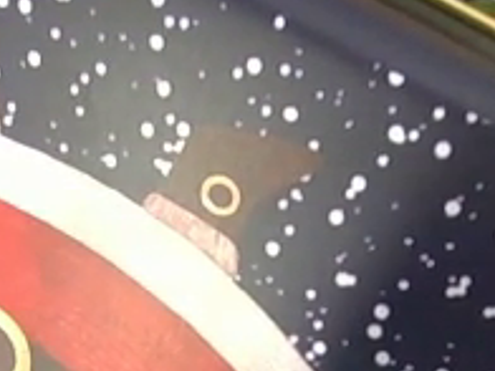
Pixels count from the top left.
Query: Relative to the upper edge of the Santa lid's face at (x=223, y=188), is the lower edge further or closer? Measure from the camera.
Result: Further.
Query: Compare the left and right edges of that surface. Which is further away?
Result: The left edge.
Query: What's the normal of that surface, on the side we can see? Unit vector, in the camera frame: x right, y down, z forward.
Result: (-0.42, 0.17, -0.89)
